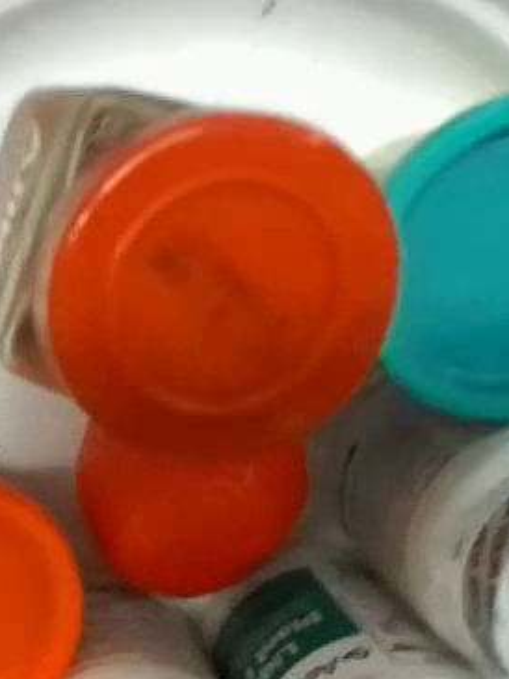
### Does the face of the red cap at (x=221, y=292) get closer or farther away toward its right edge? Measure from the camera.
farther away

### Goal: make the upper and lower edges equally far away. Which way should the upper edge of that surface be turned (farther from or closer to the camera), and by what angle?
turn it 7 degrees farther from the camera

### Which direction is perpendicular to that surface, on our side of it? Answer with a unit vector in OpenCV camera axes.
x=0.26, y=0.15, z=-0.95

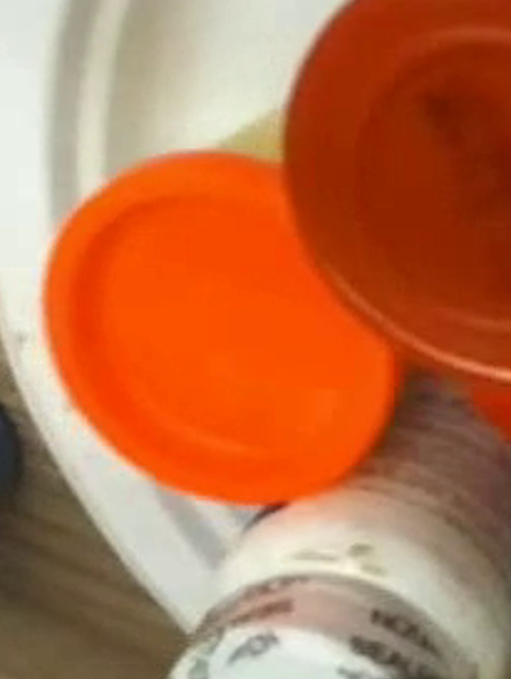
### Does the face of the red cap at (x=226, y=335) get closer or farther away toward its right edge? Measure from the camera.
closer

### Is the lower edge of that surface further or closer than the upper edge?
further

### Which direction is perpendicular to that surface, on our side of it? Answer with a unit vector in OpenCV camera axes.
x=-0.41, y=0.40, z=-0.82

